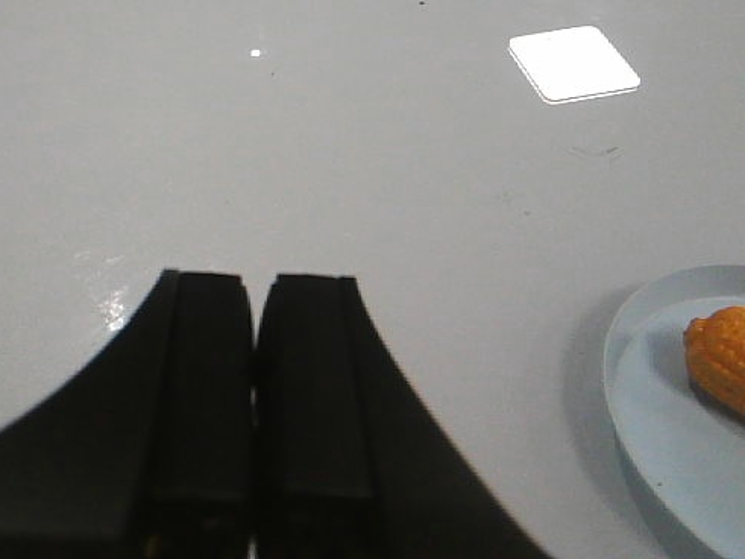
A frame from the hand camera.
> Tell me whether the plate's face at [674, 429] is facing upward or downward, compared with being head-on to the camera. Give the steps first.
Normal (right, down, forward): [0.08, -0.57, -0.82]
Result: up
